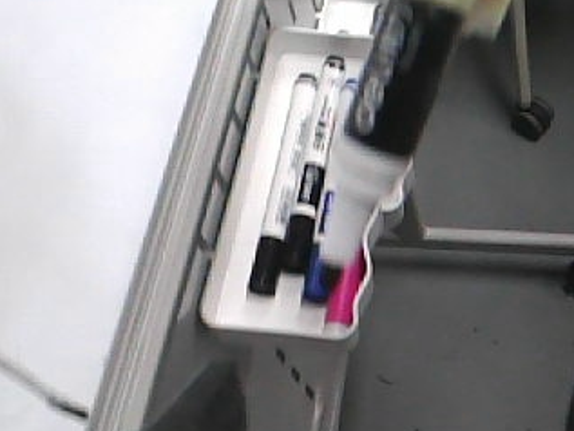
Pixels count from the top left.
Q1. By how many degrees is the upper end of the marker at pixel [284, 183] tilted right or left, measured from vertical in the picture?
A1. 13° right

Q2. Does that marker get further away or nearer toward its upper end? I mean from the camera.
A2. further away

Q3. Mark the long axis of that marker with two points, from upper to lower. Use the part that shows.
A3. [309, 73] and [259, 294]

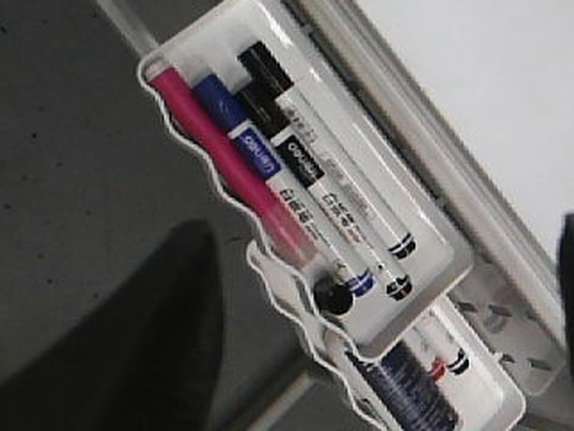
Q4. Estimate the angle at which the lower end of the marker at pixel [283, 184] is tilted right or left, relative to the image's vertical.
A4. 39° right

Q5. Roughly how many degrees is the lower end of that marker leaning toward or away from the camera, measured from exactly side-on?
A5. 8° away

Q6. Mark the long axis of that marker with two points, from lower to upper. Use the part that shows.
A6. [368, 290] and [199, 80]

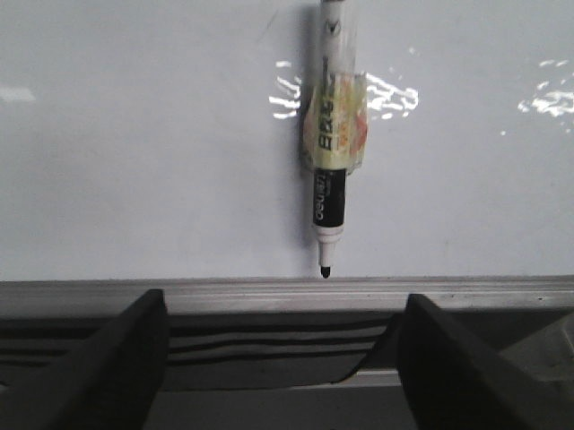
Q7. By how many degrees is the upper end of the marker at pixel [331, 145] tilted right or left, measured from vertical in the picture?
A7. 3° right

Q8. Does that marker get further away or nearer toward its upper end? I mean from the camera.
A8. nearer

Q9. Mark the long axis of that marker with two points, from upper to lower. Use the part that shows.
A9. [338, 0] and [325, 278]

